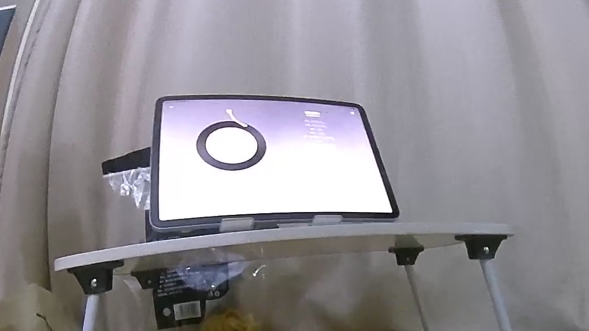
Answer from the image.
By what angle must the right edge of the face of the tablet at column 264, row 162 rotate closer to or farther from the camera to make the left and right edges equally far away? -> Turn it 15 deg closer to the camera
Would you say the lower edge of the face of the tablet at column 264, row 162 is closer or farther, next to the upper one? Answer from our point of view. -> Closer
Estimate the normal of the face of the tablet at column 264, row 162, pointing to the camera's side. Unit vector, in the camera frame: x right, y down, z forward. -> (0.25, -0.65, -0.72)
